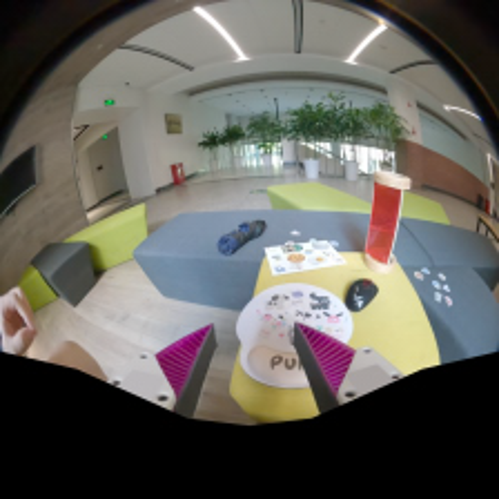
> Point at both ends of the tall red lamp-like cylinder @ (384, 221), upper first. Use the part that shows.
(389, 172) and (374, 270)
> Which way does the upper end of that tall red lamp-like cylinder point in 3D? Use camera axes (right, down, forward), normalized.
x=-0.15, y=-0.84, z=-0.53
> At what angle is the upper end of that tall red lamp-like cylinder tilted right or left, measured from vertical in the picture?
9° right.
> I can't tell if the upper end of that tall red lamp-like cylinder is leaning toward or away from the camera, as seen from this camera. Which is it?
Toward.
